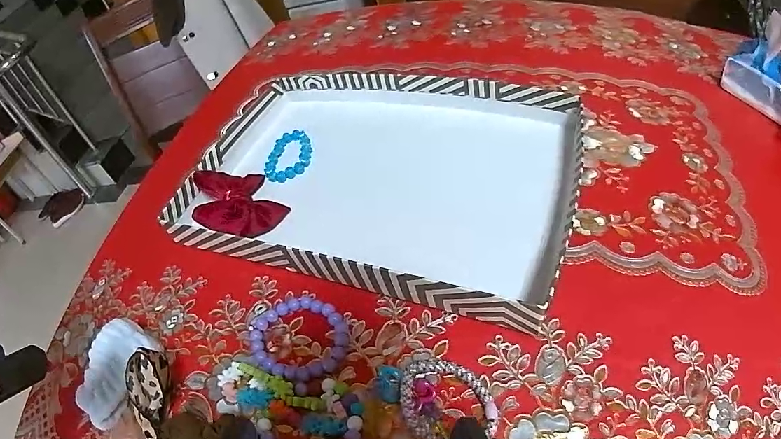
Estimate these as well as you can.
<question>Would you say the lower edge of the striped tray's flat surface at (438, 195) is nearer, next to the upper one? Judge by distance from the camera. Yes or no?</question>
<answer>yes</answer>
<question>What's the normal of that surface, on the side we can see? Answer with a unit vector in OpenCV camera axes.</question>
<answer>(-0.18, -0.66, -0.73)</answer>
